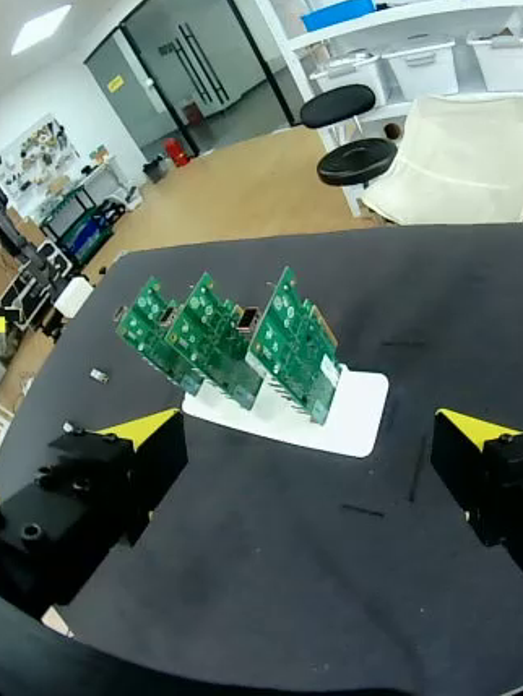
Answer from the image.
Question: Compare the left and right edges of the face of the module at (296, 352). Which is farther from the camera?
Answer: The right edge.

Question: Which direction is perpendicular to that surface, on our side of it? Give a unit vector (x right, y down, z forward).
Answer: (0.78, 0.12, -0.61)

